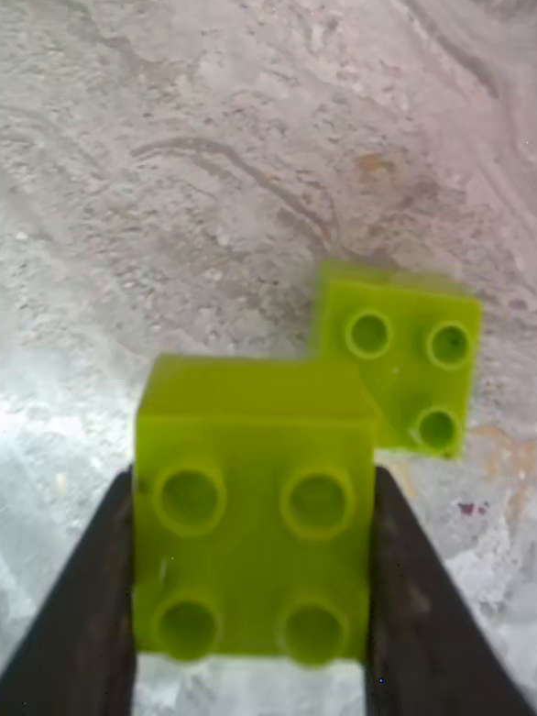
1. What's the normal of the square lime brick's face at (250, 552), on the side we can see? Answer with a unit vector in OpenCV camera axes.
(-0.02, 0.25, -0.97)
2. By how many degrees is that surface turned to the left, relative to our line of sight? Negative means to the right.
3
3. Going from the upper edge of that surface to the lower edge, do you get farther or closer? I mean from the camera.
Farther
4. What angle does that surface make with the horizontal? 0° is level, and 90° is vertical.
8 deg
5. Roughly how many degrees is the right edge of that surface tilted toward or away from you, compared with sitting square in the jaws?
3 deg toward
